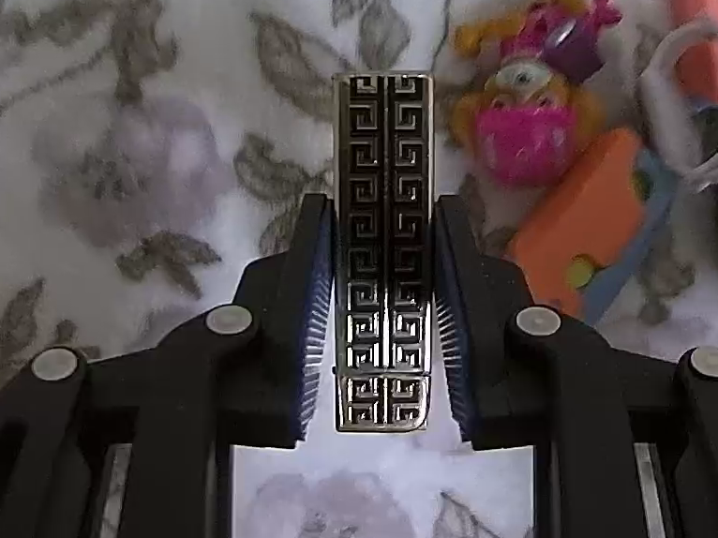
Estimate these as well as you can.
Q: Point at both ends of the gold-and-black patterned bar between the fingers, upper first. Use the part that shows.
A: (383, 73) and (385, 431)
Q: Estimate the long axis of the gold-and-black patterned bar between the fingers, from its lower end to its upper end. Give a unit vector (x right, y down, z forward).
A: x=-0.01, y=-0.97, z=-0.25
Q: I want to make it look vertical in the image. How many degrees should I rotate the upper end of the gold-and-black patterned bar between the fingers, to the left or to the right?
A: 0 deg
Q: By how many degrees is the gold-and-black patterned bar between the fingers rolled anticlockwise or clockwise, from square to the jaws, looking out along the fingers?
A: Anticlockwise by 1 deg
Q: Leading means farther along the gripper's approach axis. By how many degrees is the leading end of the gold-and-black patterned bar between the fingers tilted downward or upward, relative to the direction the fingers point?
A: Up by 68 deg
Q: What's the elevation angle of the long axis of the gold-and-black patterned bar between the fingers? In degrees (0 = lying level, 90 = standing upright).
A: 15 deg
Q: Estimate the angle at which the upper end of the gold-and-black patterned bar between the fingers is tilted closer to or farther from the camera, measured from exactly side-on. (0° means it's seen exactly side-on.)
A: Closer by 14 deg
